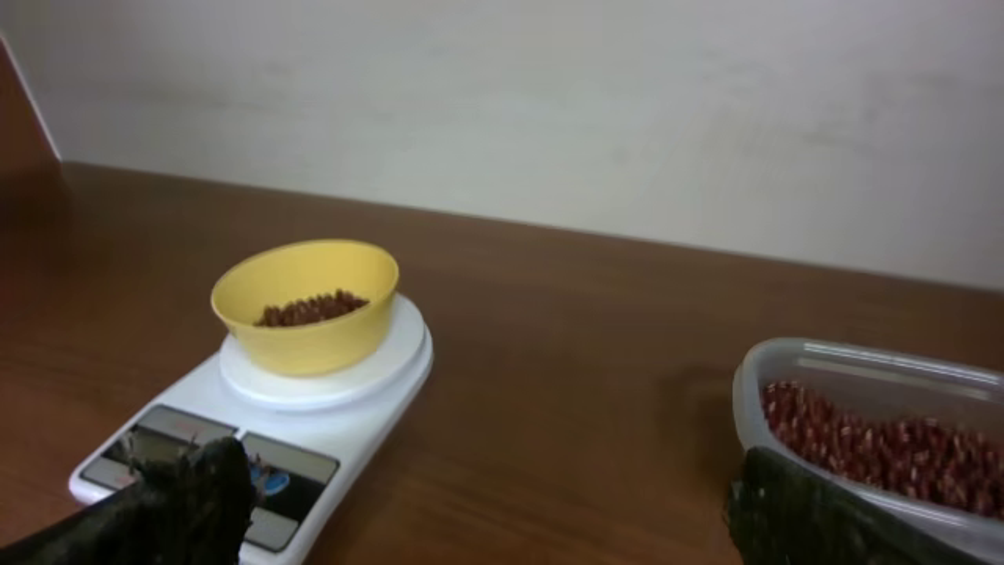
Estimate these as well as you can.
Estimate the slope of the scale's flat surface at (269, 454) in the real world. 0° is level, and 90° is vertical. 5°
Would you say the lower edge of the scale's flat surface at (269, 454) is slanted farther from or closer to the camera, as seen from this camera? closer
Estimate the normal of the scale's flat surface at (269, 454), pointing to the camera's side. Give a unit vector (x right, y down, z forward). [-0.02, -0.82, -0.57]
